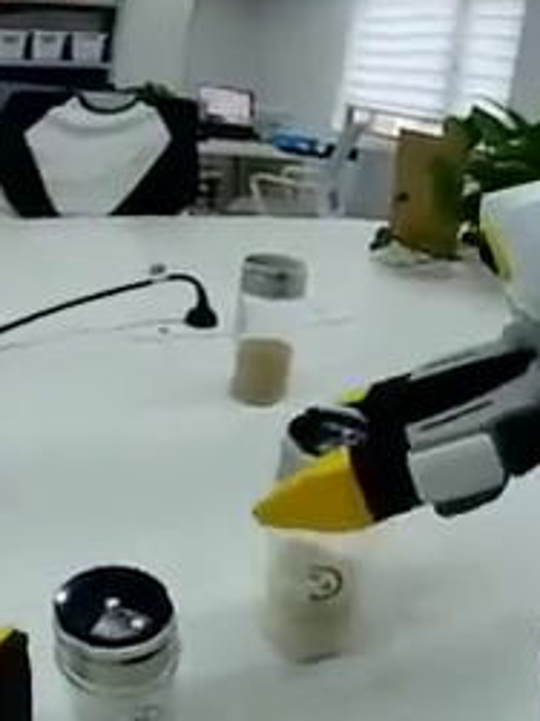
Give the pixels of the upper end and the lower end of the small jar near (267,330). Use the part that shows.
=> (277,255) and (257,405)
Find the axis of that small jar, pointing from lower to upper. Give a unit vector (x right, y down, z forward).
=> [0.13, -0.91, -0.39]
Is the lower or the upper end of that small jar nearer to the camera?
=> The upper end.
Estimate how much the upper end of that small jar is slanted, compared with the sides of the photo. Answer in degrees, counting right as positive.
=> 8
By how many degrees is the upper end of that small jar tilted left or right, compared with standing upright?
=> 0°.
